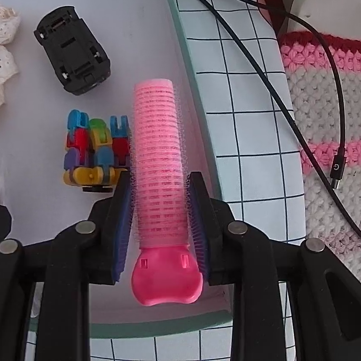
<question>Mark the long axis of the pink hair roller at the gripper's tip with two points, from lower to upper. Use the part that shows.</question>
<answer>column 169, row 304 and column 152, row 79</answer>
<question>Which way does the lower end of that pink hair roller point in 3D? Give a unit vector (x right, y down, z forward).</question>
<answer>(0.09, 0.99, -0.10)</answer>
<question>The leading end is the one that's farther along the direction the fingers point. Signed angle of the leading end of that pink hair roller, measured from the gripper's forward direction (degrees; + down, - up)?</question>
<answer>-53</answer>
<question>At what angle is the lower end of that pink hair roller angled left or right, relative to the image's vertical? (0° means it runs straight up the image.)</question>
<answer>right by 4°</answer>
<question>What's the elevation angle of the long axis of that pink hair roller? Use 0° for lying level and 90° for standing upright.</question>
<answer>2°</answer>
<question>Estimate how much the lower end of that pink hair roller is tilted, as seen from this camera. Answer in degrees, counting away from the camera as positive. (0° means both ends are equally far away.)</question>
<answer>-4</answer>
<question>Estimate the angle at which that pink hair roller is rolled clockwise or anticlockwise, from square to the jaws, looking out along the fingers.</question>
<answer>anticlockwise by 5°</answer>
